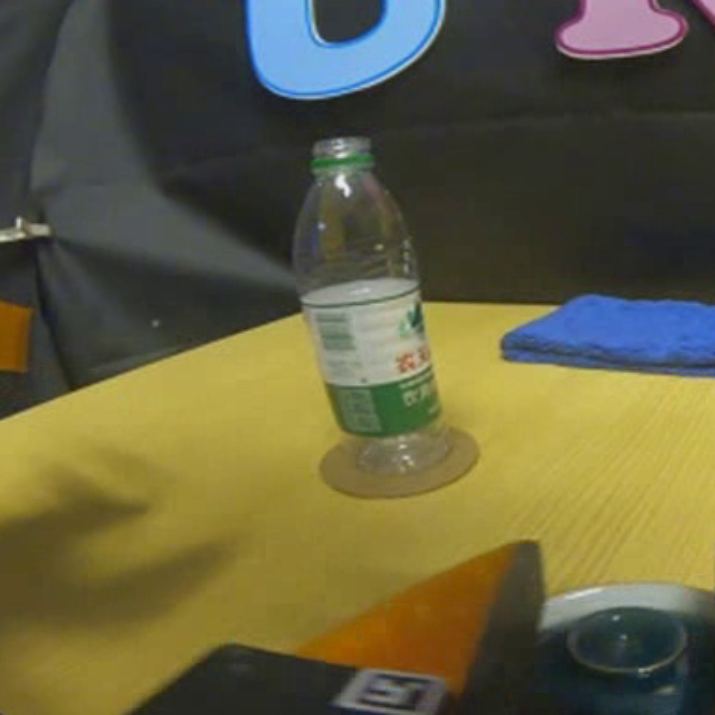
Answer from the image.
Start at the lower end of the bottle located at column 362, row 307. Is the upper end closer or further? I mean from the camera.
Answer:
closer
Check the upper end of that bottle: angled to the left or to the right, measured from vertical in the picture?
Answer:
left
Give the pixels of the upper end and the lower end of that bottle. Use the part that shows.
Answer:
column 338, row 138 and column 403, row 474
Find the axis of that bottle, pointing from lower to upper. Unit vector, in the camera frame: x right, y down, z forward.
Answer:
x=-0.20, y=-0.95, z=-0.24
